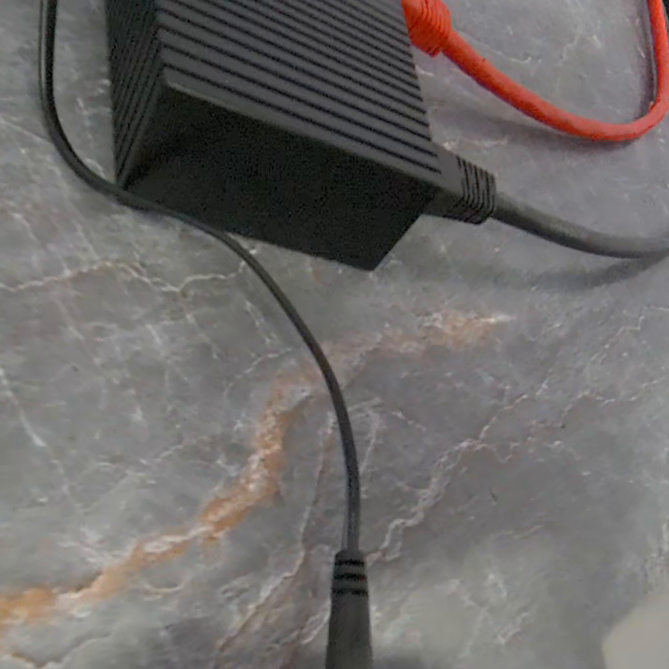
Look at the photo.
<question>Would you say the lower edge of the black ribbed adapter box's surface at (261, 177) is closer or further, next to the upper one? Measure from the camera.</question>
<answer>Further</answer>
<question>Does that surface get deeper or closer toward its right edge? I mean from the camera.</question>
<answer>Deeper</answer>
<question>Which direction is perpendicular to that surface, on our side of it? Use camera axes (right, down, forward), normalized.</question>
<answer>[0.18, 0.83, -0.52]</answer>
